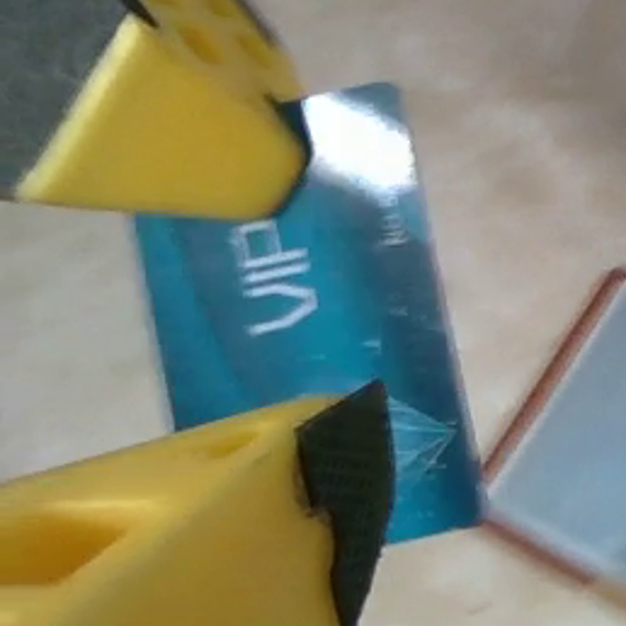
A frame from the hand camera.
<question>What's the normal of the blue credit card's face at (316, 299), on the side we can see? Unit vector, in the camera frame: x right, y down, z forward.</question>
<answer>[-0.38, 0.14, -0.91]</answer>
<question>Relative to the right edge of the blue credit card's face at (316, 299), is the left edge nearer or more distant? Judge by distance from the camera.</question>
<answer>more distant</answer>
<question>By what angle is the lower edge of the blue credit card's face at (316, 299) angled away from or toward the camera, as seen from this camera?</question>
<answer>8° away</answer>
